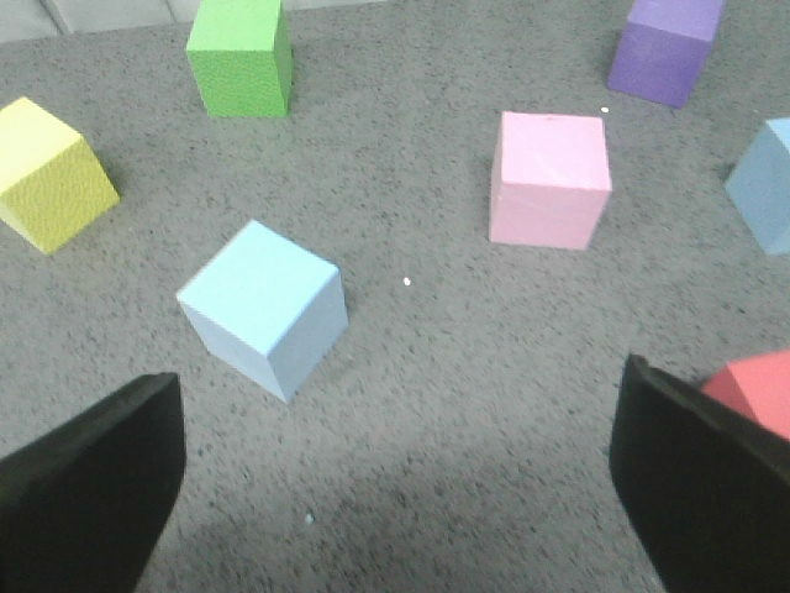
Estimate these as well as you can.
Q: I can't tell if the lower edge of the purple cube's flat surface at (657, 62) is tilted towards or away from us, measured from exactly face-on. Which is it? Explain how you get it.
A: Normal (right, down, forward): x=-0.45, y=0.76, z=-0.46
Result: away from us
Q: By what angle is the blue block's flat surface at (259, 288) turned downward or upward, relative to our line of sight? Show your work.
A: Normal (right, down, forward): x=-0.01, y=-0.52, z=-0.85
Result: 33 deg upward
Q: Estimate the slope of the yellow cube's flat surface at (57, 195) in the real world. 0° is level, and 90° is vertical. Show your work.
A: Normal (right, down, forward): x=0.80, y=0.50, z=-0.32
Up: x=-0.01, y=-0.52, z=-0.85
Result: 90 deg
